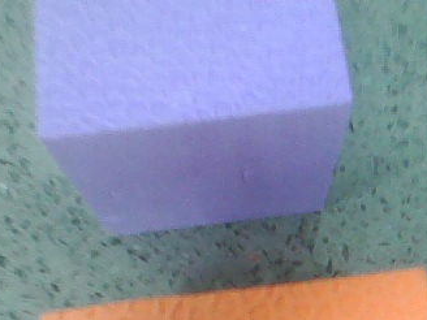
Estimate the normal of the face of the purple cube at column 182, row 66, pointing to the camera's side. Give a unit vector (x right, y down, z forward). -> x=-0.08, y=-0.45, z=-0.89
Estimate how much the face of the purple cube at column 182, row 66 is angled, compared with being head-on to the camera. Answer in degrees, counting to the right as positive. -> -8
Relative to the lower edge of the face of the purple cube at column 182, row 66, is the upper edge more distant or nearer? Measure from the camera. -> More distant
